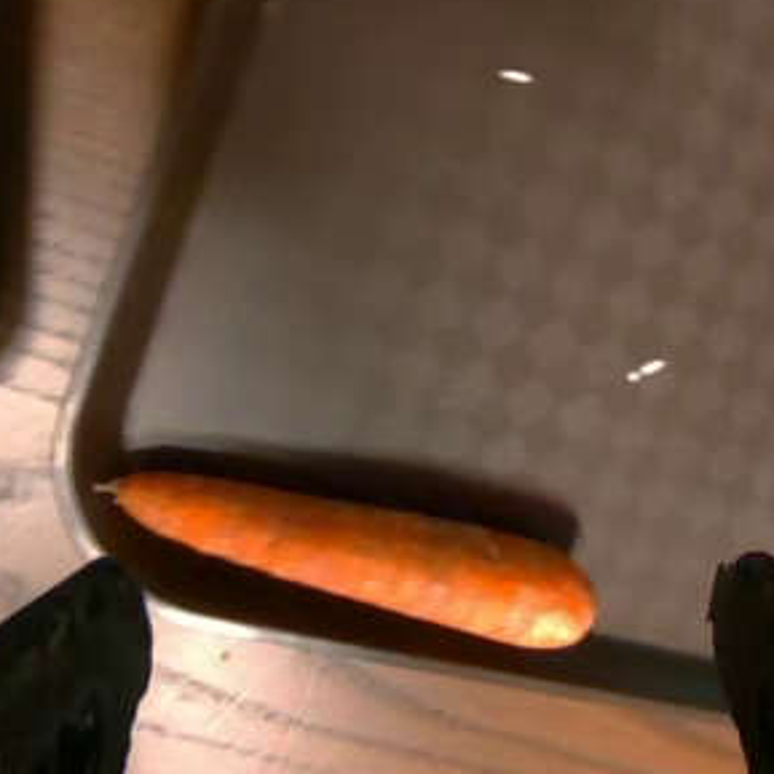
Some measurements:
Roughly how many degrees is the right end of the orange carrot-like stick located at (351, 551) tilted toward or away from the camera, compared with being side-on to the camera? 11° away.
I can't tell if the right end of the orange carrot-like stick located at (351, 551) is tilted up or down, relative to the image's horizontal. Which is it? Down.
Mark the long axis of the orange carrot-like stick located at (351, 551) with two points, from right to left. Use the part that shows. (594, 611) and (108, 489)
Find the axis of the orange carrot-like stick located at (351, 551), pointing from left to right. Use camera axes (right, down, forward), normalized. x=0.95, y=0.27, z=0.17
